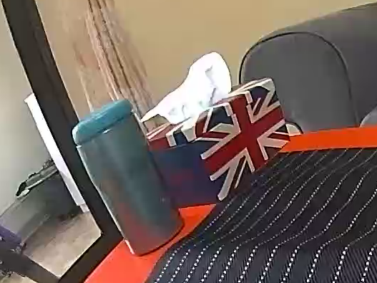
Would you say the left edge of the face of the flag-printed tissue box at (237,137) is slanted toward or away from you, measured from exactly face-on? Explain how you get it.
Normal (right, down, forward): [0.68, -0.14, -0.72]
Result: toward
